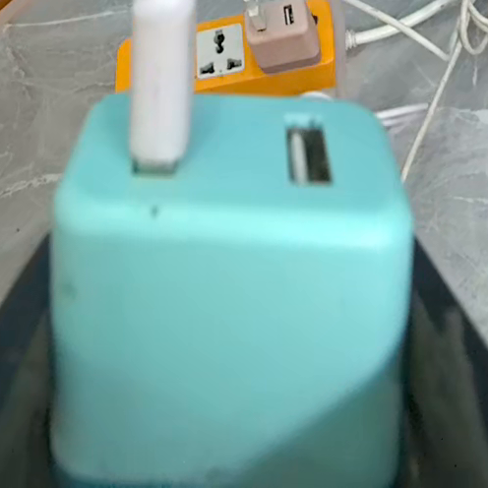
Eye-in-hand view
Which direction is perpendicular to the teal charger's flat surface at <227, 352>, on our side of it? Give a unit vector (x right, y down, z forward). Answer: x=0.02, y=0.51, z=-0.86
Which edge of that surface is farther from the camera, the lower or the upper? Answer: lower
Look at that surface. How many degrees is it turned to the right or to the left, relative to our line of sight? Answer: 0°
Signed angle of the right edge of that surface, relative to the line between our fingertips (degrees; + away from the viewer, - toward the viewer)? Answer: 0
